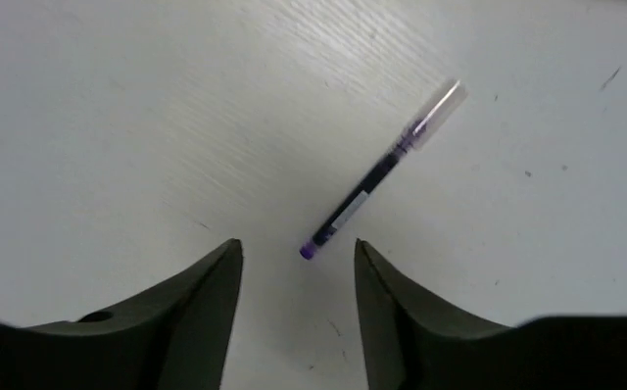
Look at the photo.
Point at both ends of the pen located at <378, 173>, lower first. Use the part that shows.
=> <303, 257> and <460, 82>
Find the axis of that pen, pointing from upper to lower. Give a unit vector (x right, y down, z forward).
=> [-0.65, 0.74, 0.15]
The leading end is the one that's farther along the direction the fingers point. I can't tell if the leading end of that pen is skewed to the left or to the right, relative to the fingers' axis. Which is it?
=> to the right
